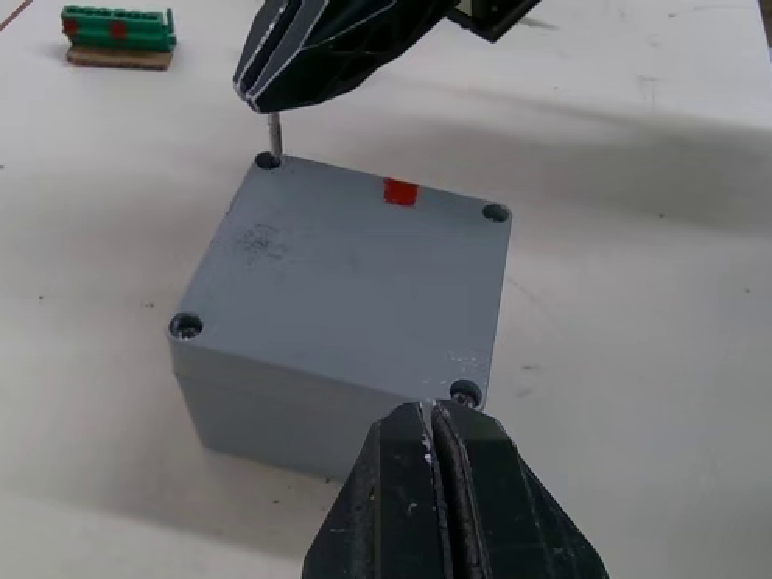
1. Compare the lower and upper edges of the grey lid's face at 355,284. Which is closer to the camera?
Lower.
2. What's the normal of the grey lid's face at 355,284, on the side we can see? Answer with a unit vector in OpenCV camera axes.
x=0.14, y=-0.65, z=-0.74
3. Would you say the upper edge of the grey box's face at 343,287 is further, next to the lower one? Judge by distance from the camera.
Yes.
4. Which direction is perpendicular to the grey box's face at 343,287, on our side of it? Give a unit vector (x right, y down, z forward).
x=0.14, y=-0.65, z=-0.74
